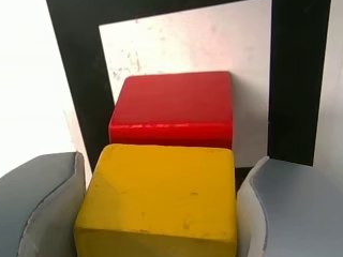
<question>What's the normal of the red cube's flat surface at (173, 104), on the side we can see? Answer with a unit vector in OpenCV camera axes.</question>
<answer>x=-0.05, y=-0.87, z=-0.50</answer>
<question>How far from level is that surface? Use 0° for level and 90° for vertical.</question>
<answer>90°.</answer>
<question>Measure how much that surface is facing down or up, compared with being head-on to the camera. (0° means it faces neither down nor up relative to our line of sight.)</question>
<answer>63° up.</answer>
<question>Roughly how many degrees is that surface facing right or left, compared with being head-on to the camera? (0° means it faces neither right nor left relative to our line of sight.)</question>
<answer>6° left.</answer>
